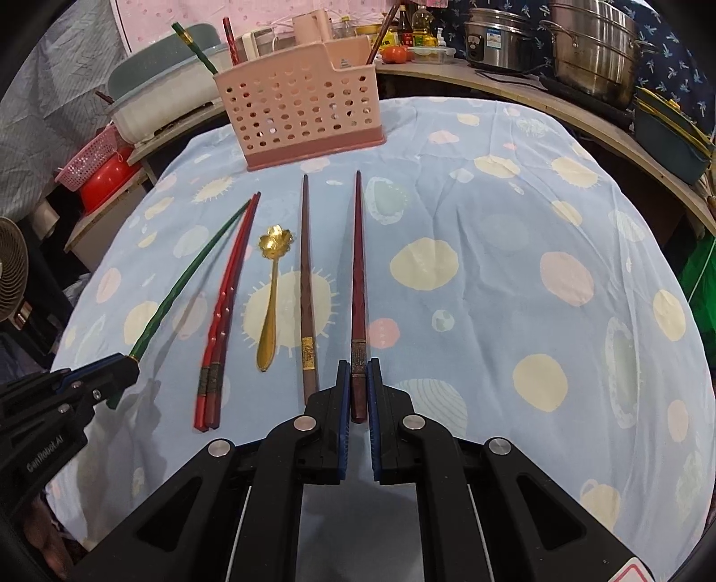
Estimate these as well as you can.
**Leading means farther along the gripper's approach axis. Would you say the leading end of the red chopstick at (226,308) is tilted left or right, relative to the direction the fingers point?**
Left.

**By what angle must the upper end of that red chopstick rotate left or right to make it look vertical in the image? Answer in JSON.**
{"turn": "left", "degrees": 11}

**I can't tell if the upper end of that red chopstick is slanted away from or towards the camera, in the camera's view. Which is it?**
Away.

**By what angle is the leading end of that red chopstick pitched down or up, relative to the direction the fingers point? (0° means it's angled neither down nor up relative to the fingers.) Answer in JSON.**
{"direction": "up", "degrees": 37}

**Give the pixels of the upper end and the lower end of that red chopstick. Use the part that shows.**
(258,191) and (211,428)

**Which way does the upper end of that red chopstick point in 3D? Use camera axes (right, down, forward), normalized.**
[-0.12, -0.76, 0.64]

